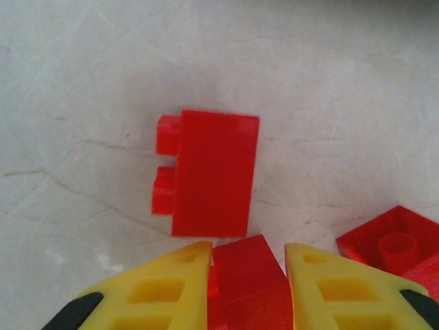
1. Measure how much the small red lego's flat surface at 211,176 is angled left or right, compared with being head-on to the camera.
Right by 5°.
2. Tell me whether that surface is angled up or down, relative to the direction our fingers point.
Up.
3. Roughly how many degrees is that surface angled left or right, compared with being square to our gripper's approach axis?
Right by 12°.
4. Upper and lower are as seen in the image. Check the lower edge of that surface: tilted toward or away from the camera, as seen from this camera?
Away.
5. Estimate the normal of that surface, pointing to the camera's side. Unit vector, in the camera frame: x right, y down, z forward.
(0.12, 0.21, -0.97)
